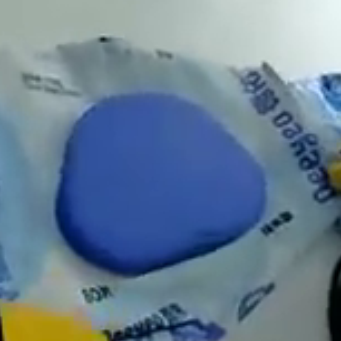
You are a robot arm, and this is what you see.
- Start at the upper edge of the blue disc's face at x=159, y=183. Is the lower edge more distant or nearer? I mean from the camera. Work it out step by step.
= Normal (right, down, forward): (0.56, -0.44, -0.70)
Result: Nearer
